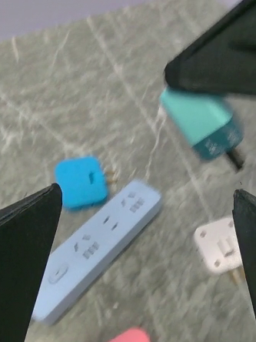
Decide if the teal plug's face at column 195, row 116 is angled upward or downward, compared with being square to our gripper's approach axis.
up

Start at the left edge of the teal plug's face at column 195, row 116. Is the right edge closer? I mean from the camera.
yes

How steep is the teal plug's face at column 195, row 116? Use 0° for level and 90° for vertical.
56 deg

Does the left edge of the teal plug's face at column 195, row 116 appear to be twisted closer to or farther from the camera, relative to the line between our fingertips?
farther

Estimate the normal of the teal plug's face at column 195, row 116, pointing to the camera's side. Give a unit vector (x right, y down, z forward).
(-0.42, 0.25, -0.87)

